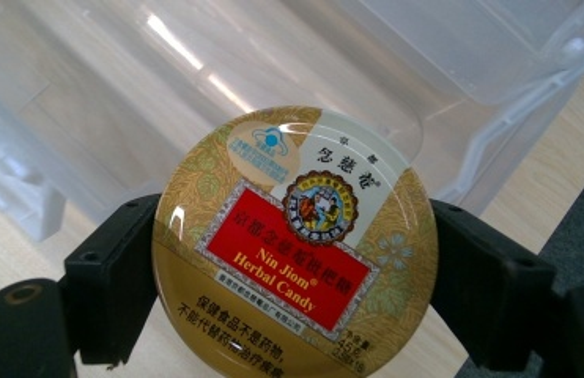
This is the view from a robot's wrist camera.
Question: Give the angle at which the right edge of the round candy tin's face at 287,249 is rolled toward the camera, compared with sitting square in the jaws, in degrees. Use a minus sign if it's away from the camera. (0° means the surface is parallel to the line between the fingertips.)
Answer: 2

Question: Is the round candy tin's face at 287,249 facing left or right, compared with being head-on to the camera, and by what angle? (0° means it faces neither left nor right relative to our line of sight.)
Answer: Right by 4°

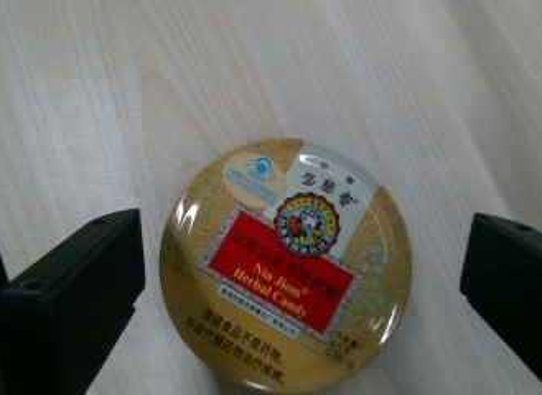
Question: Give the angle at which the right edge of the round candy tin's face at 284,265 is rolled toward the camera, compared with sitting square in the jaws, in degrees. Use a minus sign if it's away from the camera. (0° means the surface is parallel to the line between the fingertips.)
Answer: -1

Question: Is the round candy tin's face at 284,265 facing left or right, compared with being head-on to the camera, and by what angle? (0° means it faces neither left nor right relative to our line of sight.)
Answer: Right by 4°

